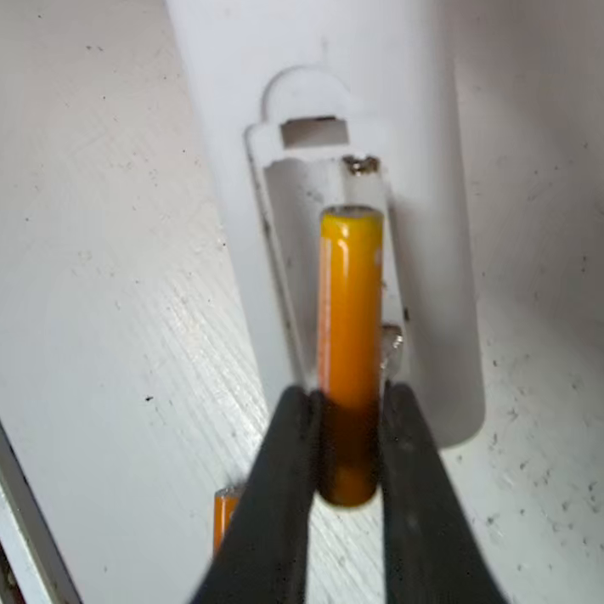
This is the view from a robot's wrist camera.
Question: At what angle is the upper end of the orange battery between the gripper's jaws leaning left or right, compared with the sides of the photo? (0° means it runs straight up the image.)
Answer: 1° right

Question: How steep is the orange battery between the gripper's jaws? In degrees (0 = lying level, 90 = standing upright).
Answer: 25°

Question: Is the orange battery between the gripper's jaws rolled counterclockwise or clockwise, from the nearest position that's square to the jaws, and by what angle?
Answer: 1° clockwise

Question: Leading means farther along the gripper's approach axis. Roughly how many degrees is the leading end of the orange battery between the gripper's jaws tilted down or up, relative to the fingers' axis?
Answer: 68° up

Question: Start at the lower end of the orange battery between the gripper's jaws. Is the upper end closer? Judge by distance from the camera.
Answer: Yes

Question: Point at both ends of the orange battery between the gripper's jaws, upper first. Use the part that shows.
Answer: 351,205 and 348,506

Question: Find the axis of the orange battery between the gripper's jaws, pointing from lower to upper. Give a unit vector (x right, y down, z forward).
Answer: x=-0.01, y=-0.91, z=-0.41

